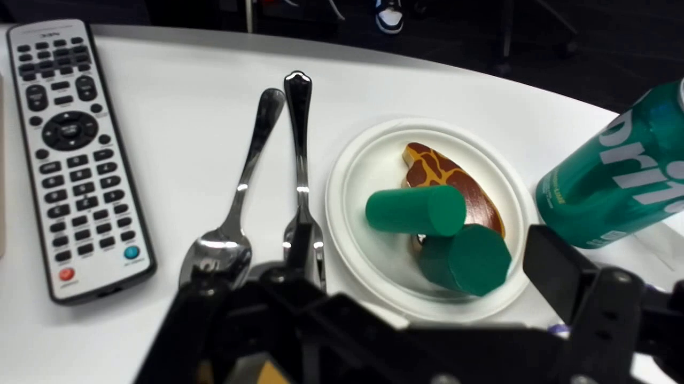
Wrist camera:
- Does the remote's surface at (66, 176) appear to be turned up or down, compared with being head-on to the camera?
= Up.
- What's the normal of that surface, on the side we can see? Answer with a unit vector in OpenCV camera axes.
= [0.17, -0.47, -0.87]
